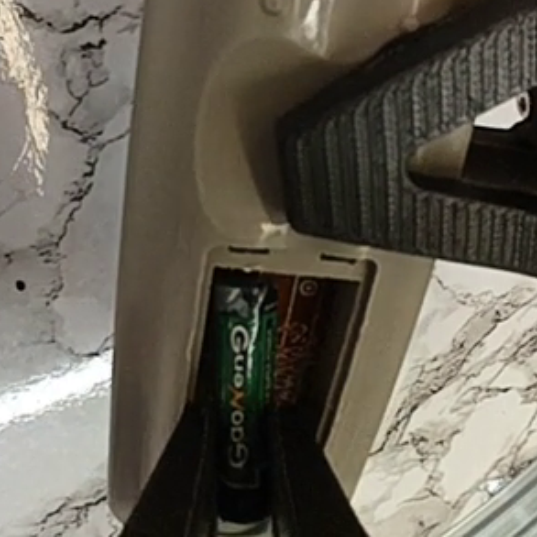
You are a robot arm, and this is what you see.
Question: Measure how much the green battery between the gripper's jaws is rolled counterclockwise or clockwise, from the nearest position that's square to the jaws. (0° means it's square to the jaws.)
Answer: CW by 2°

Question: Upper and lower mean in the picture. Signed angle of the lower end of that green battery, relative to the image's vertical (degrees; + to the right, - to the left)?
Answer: -1

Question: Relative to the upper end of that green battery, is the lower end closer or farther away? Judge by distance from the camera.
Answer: farther away

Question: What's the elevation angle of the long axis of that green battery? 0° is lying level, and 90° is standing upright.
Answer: 7°

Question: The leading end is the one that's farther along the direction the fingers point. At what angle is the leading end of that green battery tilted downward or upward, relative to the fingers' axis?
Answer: up by 57°

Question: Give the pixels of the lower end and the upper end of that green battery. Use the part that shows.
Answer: (241, 532) and (246, 274)

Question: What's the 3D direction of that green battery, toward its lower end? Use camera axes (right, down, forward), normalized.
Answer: [-0.01, 0.99, 0.10]

